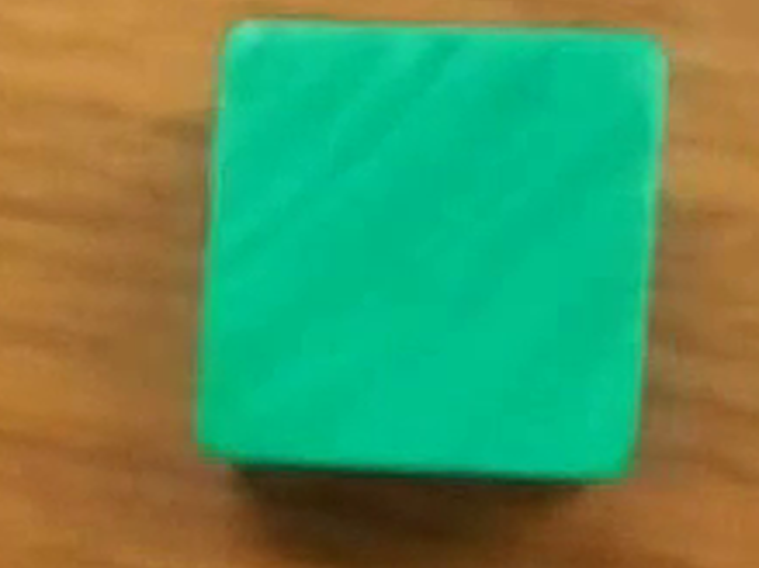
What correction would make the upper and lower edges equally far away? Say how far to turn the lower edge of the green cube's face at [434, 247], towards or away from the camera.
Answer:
Turn it away from the camera by 7 deg.
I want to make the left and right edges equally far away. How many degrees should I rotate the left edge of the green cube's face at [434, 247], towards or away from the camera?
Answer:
Turn it towards the camera by 6 deg.
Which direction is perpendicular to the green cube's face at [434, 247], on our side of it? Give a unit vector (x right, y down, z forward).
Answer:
x=-0.12, y=-0.10, z=-0.99
